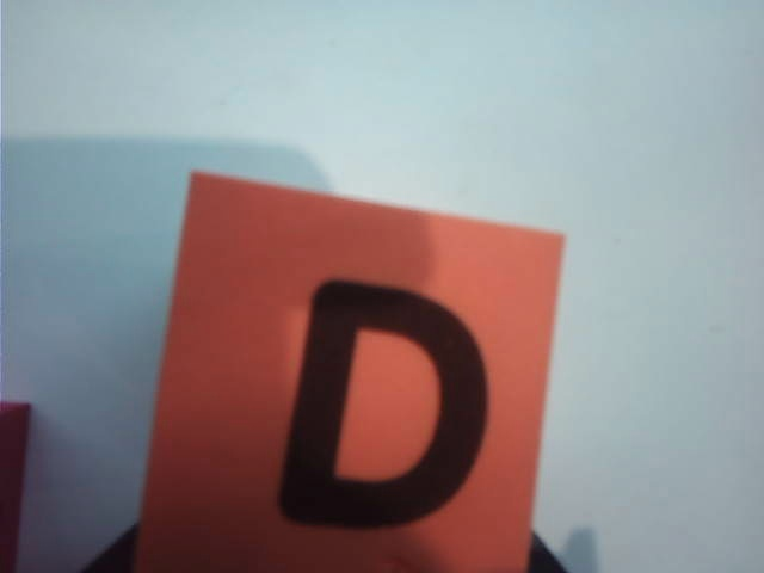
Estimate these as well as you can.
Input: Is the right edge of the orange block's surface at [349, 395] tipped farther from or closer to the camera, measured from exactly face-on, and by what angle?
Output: 5° farther
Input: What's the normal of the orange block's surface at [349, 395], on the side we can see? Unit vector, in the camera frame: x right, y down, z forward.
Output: [0.14, -0.06, -0.99]
